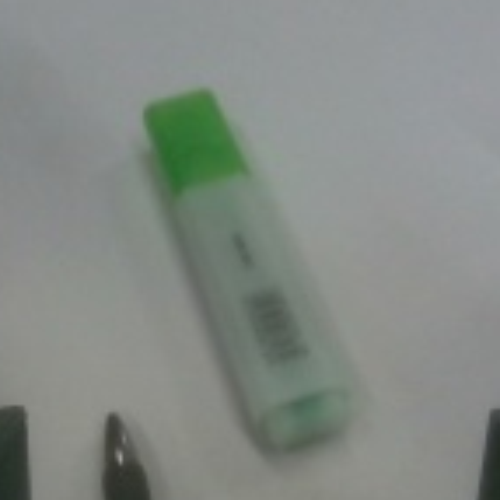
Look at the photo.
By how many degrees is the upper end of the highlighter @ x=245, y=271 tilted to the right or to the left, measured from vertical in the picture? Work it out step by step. Ends: upper x=174, y=94; lower x=313, y=439
Result: To the left by 22°
